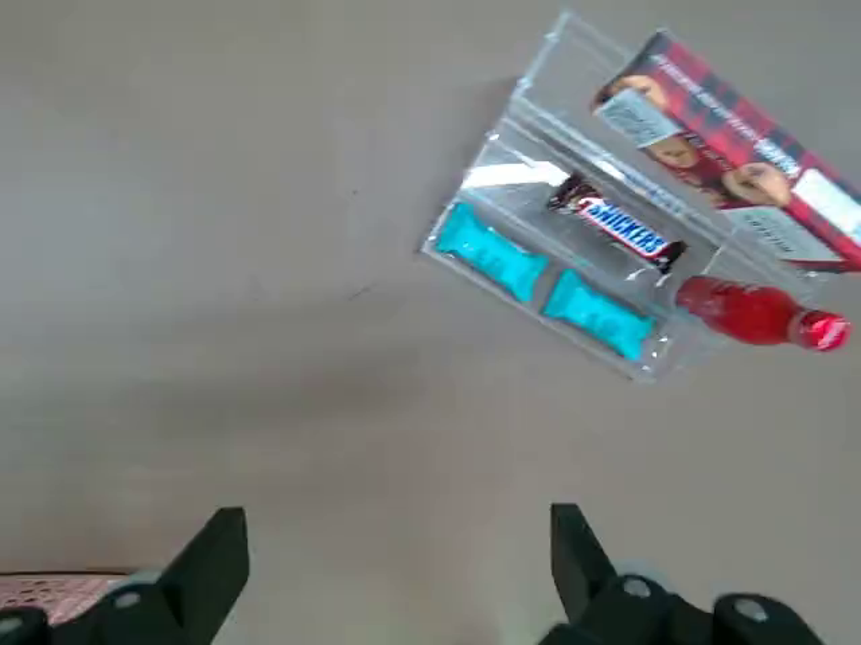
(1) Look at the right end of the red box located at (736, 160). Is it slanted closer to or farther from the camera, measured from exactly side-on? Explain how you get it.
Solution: Ends: right (859, 270); left (625, 60)
Axis, left to right (right, down, forward): x=0.79, y=0.60, z=0.12
Result: farther
